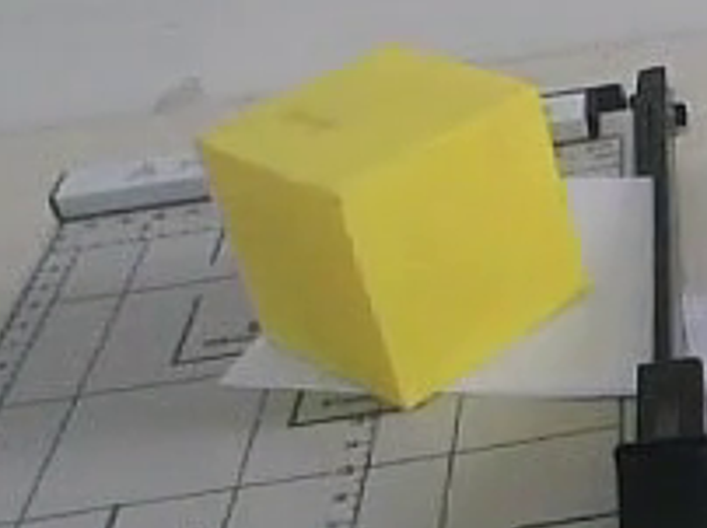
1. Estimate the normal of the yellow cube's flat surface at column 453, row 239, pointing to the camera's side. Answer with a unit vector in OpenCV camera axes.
(0.55, 0.29, -0.78)
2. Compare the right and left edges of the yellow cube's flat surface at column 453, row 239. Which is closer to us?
Left
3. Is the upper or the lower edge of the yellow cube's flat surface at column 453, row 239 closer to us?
Upper
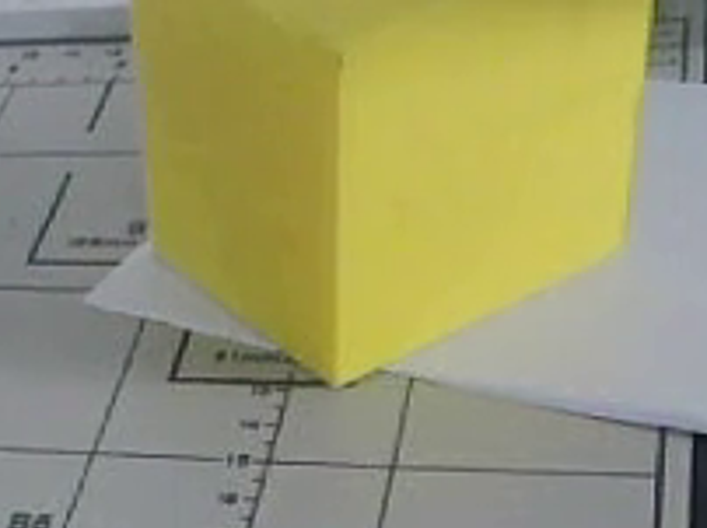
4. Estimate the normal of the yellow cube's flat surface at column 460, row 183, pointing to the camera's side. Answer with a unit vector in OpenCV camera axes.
(0.58, 0.45, -0.68)
